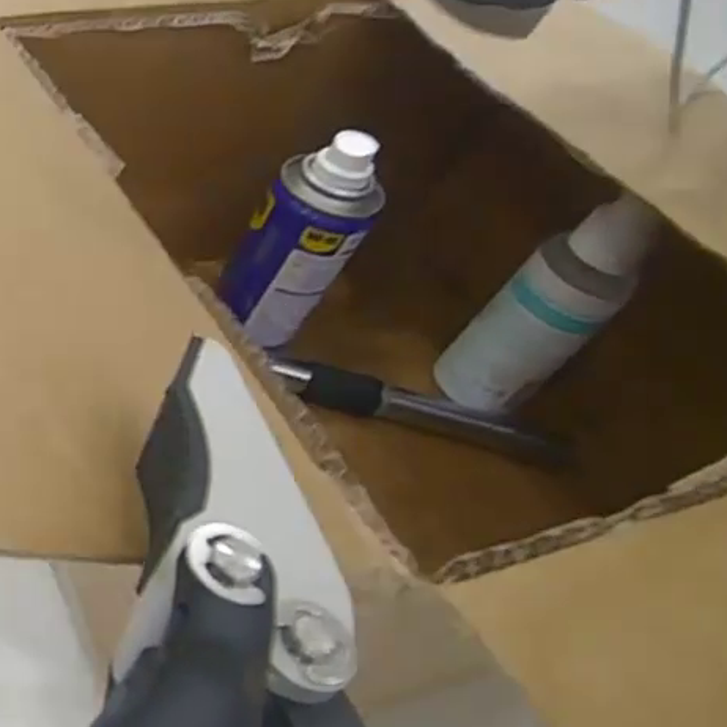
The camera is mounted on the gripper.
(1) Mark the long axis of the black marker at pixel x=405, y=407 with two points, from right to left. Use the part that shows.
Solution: x=566, y=451 and x=262, y=370
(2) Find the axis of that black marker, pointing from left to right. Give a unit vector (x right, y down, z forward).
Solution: (0.88, 0.25, 0.40)
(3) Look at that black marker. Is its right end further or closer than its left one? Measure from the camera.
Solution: further
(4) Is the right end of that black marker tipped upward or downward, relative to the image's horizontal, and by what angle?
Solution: downward by 15 degrees
